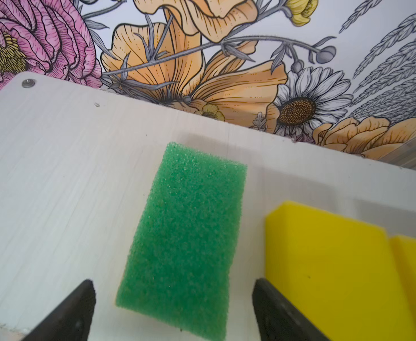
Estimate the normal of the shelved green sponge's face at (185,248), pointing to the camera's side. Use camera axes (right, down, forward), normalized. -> [0.25, -0.52, -0.82]
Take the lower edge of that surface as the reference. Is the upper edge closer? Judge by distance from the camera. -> No.
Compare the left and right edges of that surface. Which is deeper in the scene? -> Right.
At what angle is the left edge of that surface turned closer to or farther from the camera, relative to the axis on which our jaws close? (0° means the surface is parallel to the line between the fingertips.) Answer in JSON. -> {"direction": "closer", "degrees": 6}
